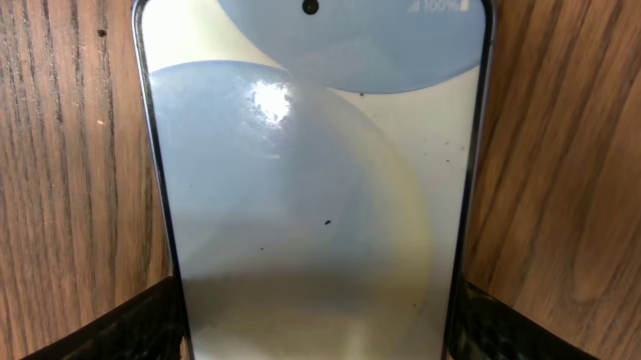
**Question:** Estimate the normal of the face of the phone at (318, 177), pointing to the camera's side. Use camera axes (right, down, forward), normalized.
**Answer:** x=-0.01, y=0.29, z=-0.96

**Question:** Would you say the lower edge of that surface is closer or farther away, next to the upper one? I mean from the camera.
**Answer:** farther away

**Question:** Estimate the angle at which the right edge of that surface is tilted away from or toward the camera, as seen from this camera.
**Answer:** 1° toward the camera

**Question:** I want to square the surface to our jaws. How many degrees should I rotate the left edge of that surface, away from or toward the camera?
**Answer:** turn it 1° toward the camera

